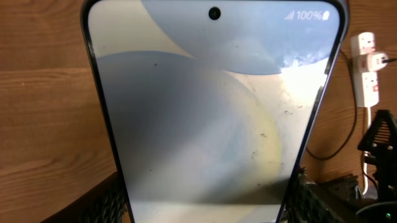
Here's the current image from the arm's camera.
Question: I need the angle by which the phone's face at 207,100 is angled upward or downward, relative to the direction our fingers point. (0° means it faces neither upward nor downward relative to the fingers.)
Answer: 0 degrees

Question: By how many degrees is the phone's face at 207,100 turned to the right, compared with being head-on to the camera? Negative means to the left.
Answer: 0

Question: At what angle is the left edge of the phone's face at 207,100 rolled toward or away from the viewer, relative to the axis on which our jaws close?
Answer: 2 degrees away

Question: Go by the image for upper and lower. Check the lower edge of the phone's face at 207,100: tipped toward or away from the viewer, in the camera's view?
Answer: Away

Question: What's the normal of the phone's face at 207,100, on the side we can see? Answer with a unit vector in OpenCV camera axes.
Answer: (-0.03, 0.44, -0.90)

